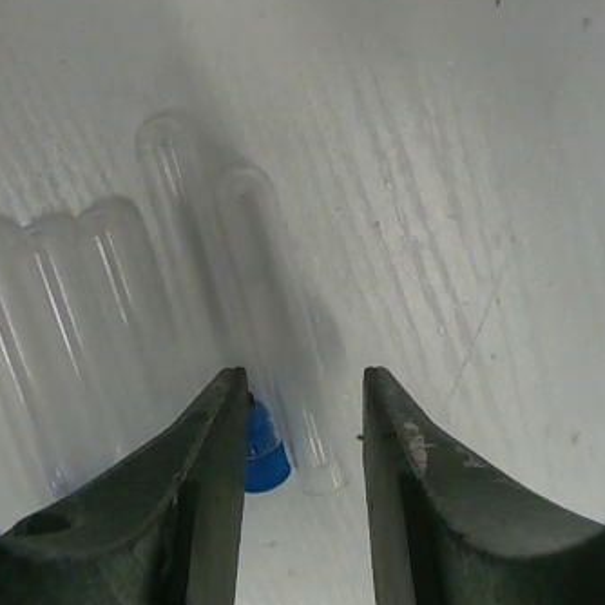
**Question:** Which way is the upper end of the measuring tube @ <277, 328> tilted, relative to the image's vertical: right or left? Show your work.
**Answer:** Ends: upper <238, 164>; lower <317, 495>
Result: Left.

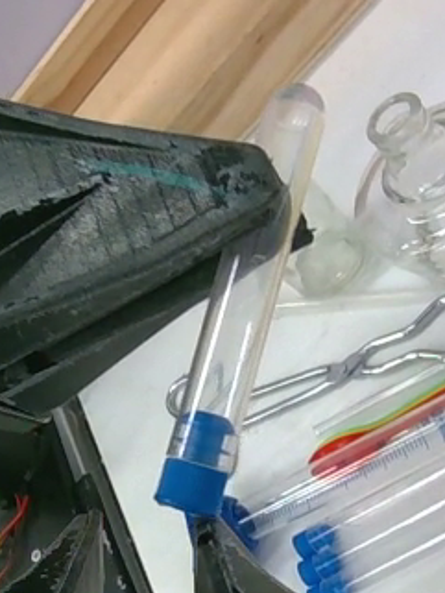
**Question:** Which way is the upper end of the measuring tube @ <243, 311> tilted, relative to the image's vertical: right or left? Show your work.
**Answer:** Ends: upper <313, 87>; lower <180, 511>
Result: Right.

